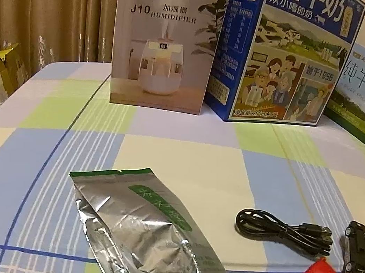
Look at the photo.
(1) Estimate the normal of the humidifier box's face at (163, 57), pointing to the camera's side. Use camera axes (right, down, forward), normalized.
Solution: [-0.01, 0.52, -0.85]
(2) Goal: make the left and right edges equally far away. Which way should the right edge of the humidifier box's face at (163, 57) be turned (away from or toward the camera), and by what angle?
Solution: Turn it 4° away from the camera
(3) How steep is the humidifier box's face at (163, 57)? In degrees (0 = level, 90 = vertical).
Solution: 89°
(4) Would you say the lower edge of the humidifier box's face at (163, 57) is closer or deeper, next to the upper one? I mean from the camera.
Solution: Deeper
